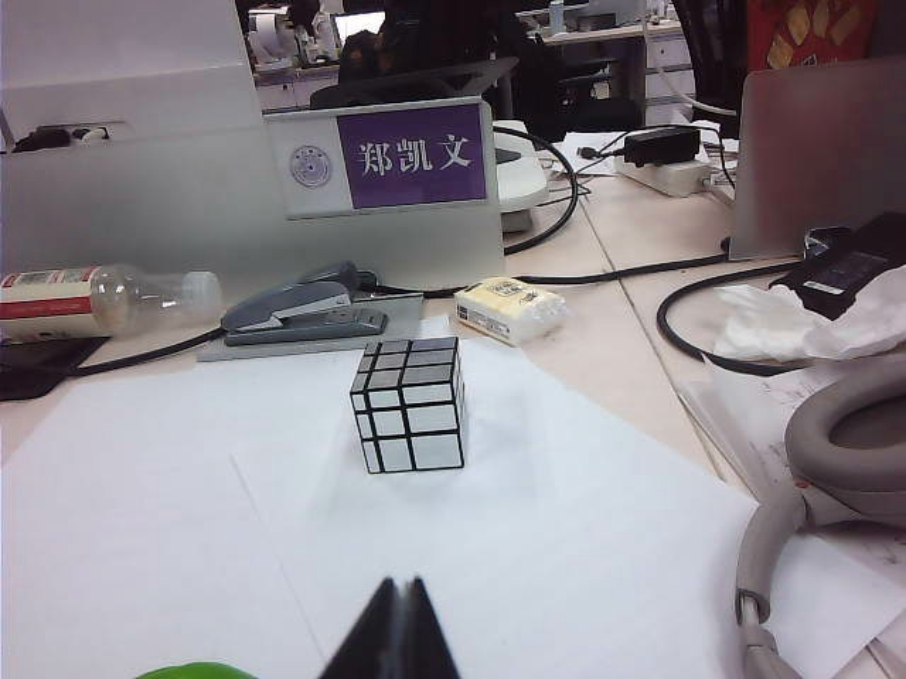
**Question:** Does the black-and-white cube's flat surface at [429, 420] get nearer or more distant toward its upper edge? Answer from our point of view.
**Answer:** Nearer

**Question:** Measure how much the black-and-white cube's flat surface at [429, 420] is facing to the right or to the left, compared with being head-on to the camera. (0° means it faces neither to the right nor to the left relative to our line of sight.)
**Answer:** 6 degrees to the left

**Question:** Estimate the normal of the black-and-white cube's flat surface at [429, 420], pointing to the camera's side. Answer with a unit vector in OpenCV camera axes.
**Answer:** x=-0.06, y=0.45, z=-0.89

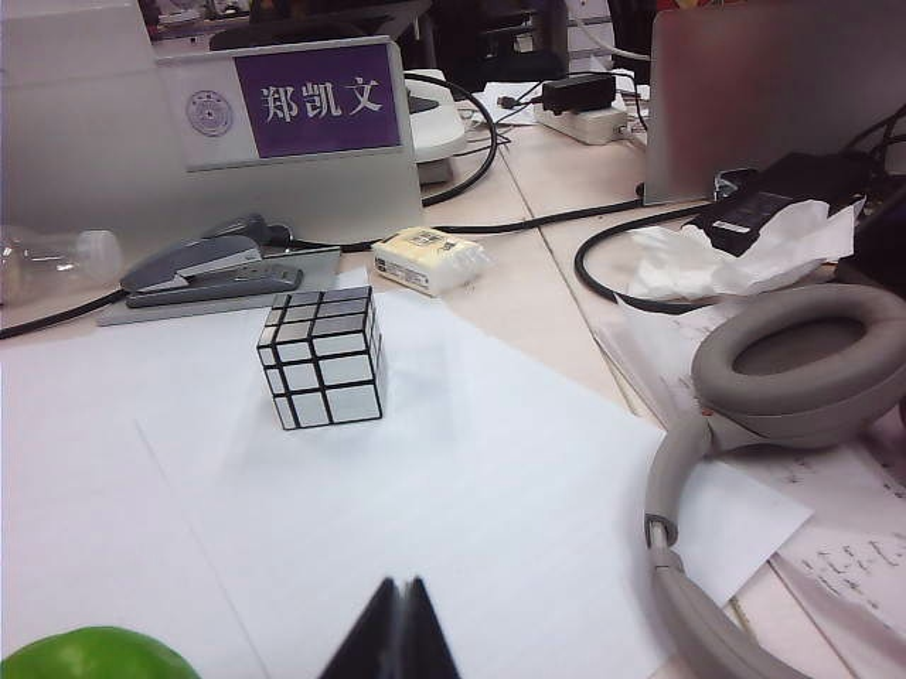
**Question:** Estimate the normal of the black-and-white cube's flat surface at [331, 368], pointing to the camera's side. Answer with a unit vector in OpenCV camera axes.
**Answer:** x=0.05, y=0.50, z=-0.86

